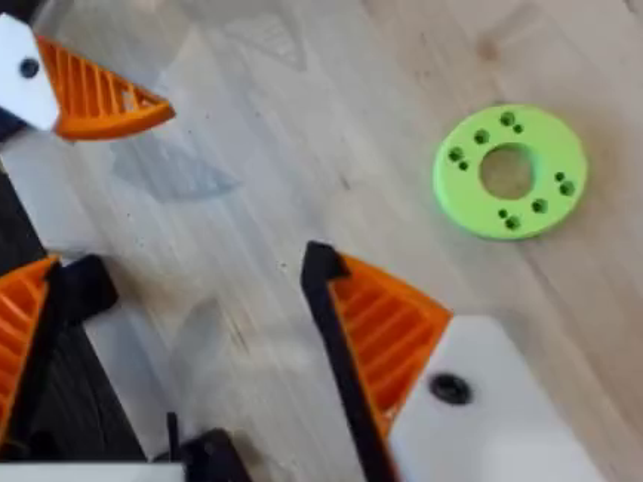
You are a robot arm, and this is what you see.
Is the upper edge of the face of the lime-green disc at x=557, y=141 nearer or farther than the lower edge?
Farther.

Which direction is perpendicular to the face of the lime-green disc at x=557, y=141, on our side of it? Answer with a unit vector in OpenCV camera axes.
[0.06, -0.14, -0.99]

